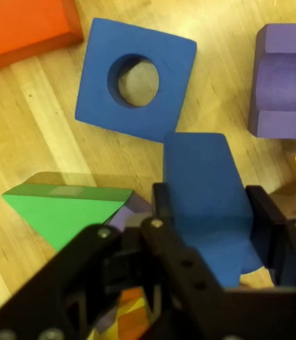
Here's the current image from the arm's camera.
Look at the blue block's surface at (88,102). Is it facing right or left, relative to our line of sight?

Left.

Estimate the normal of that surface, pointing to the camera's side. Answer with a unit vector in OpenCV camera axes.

x=-0.14, y=0.21, z=-0.97

